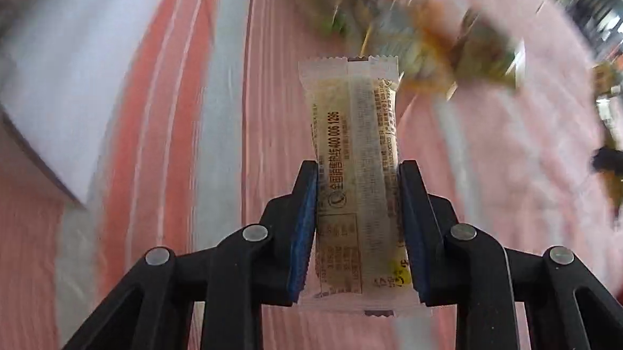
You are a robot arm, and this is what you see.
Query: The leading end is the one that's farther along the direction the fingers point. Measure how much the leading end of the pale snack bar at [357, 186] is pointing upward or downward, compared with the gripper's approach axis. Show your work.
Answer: Ends: upper [350, 57]; lower [364, 313]
Axis, lower to upper (right, down, forward): [0.00, -0.97, 0.26]
Fingers: [0.12, -0.51, 0.85]
Result: Upward by 44°.
